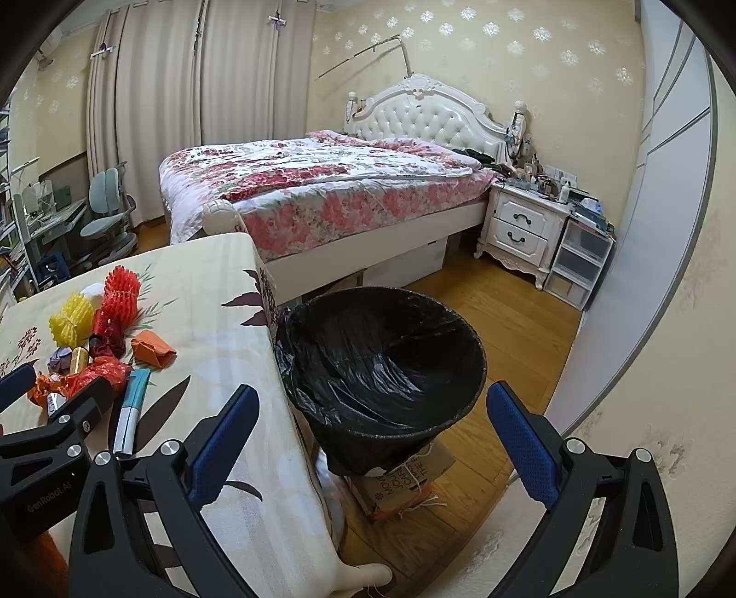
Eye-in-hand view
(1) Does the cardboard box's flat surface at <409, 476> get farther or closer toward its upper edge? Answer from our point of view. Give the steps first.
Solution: Normal (right, down, forward): x=0.18, y=-0.69, z=-0.70
Result: farther
